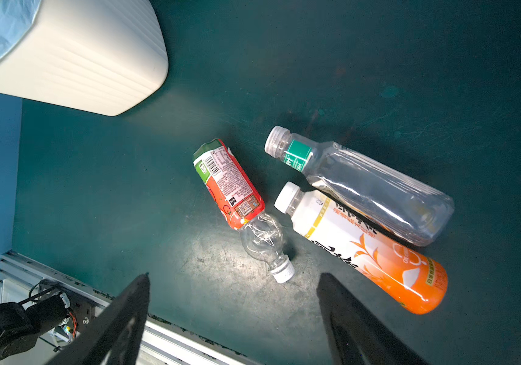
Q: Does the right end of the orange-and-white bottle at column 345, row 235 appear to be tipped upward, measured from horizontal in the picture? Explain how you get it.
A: Ends: right column 441, row 300; left column 281, row 191
Result: No.
